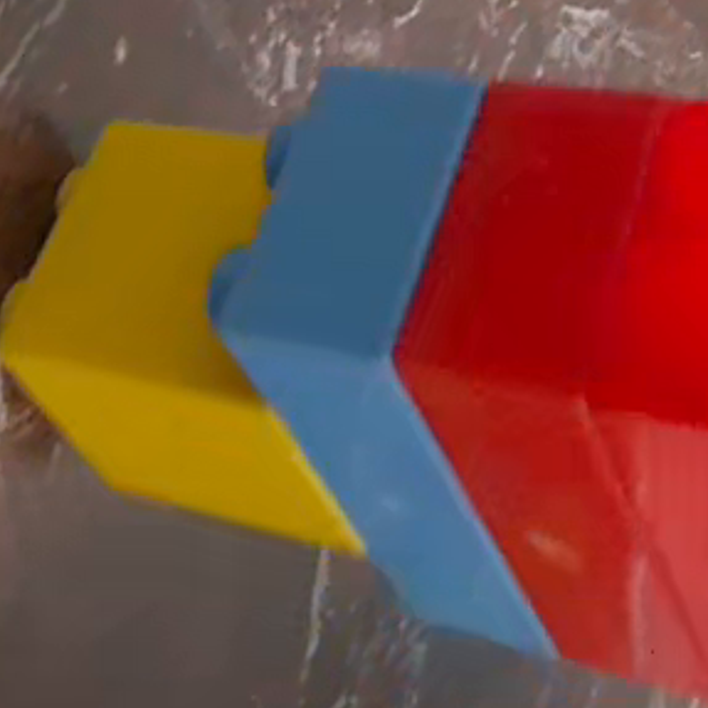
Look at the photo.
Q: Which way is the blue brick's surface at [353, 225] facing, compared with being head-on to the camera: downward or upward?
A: up
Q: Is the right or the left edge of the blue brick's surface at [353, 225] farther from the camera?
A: left
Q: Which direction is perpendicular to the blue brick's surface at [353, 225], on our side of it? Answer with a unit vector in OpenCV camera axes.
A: x=-0.37, y=-0.46, z=-0.80
